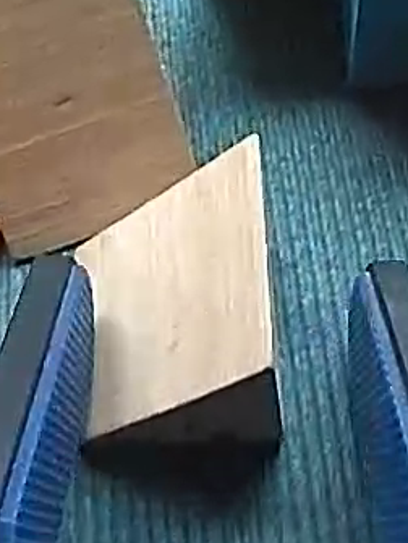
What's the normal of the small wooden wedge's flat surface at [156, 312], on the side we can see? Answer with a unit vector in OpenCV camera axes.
[-0.72, -0.25, -0.64]
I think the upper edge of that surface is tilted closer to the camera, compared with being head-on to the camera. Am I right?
No.
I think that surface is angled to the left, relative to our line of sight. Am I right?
Yes.
